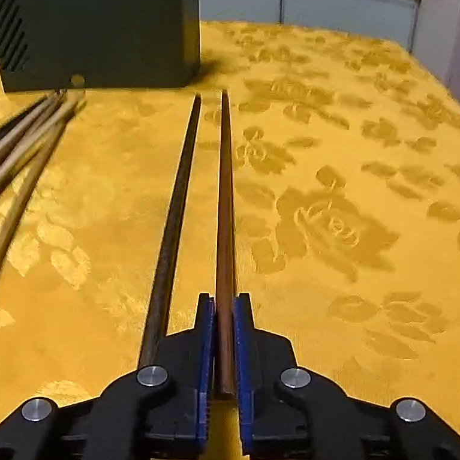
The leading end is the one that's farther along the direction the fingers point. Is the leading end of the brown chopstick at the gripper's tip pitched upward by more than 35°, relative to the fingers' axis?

nope

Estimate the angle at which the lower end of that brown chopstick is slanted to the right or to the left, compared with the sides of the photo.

0°

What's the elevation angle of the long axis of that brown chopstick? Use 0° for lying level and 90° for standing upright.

3°

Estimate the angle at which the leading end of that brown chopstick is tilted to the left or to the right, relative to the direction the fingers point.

0°

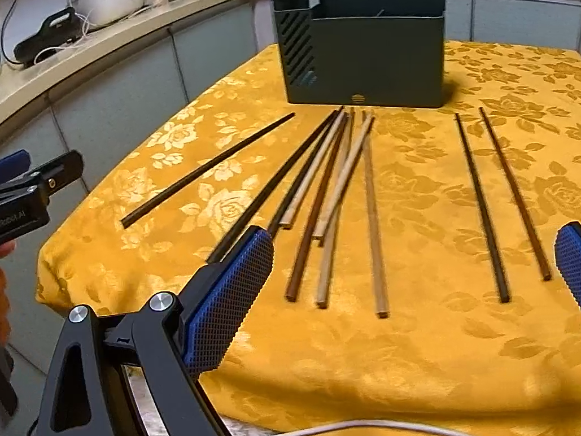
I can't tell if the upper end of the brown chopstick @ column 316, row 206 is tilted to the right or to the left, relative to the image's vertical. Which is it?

right

